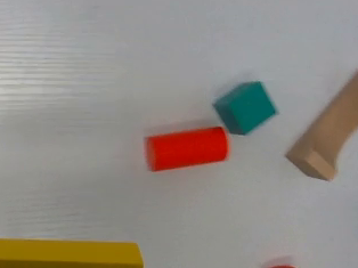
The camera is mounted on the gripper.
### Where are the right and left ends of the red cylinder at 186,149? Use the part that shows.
228,140 and 146,157

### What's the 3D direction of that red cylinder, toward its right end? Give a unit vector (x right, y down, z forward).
[0.93, -0.17, 0.32]

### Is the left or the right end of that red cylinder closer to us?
Left.

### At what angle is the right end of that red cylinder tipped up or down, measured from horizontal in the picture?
11° up.

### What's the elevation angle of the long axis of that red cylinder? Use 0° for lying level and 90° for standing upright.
1°.

